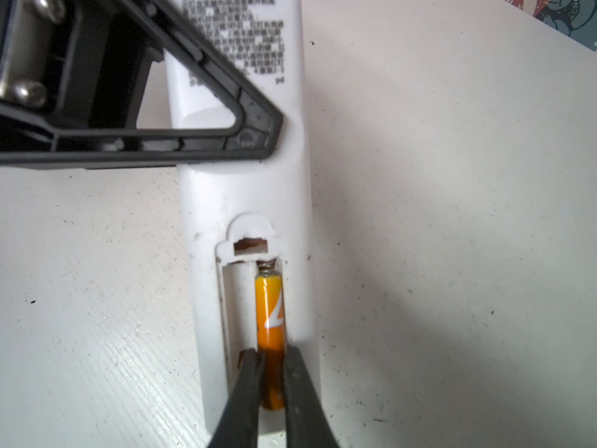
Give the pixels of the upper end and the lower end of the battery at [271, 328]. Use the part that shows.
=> [269, 259] and [274, 410]
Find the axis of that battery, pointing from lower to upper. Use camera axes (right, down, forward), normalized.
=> (-0.04, -1.00, 0.04)
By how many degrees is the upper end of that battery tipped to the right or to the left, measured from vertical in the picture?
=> 2° left
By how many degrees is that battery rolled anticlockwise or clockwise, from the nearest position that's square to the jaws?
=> 2° anticlockwise
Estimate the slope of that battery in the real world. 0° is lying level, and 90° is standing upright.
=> 16°
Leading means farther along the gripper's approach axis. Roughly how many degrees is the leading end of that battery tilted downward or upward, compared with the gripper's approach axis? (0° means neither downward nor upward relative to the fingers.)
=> 58° up
